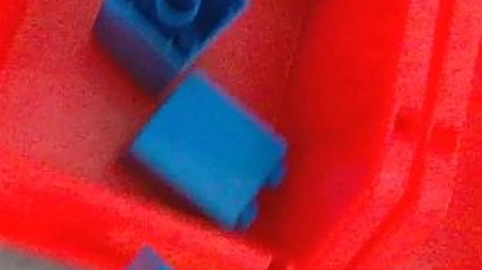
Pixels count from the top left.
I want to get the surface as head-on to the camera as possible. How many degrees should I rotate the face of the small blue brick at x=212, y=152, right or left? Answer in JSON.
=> {"turn": "left", "degrees": 16}
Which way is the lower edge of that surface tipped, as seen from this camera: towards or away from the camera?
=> towards
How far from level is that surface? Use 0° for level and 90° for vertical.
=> 2 deg
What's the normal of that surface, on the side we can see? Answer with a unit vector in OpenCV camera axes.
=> (0.32, -0.18, -0.93)
